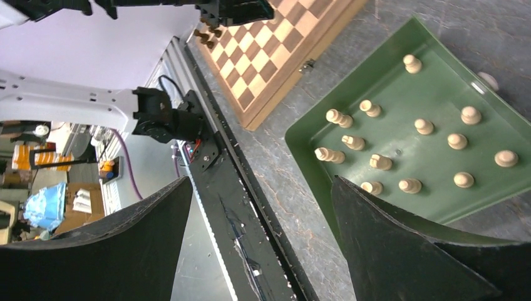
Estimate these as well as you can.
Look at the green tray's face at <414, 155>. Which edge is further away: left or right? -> left
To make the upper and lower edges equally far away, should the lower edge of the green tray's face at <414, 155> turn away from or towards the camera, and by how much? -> turn it 6 degrees away from the camera
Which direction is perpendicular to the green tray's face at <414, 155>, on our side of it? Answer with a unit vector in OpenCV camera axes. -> x=-0.66, y=-0.12, z=-0.74
